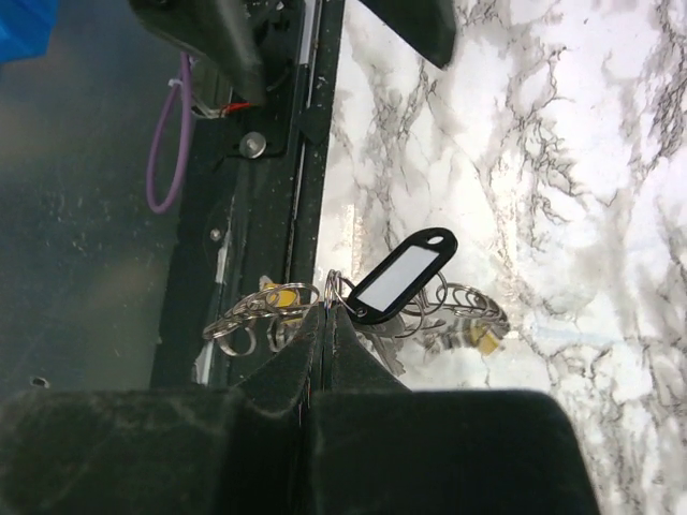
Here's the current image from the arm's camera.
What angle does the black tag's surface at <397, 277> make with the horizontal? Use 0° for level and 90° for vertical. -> 29°
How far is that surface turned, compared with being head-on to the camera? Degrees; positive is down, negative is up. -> -41
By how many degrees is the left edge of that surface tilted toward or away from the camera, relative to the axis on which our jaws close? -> away by 14°
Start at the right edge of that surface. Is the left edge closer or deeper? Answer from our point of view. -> deeper
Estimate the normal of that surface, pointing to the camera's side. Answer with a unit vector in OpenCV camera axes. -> [-0.25, -0.68, -0.69]
